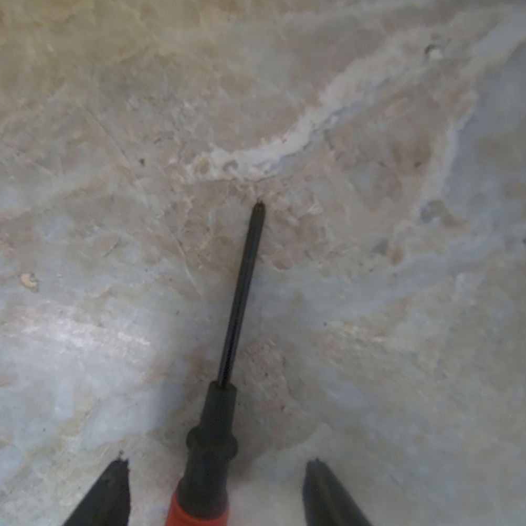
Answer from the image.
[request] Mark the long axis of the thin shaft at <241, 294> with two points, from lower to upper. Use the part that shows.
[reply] <221, 388> and <261, 202>
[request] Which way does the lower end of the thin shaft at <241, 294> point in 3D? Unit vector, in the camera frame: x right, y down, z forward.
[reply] [-0.22, 0.97, 0.12]
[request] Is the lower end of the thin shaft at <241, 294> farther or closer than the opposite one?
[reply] farther
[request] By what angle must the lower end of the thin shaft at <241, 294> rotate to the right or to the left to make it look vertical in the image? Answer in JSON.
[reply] {"turn": "right", "degrees": 12}
